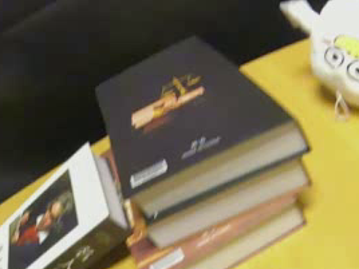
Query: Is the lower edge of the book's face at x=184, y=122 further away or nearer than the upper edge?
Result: Nearer
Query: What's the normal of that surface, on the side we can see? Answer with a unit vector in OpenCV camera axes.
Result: [-0.47, -0.72, -0.51]
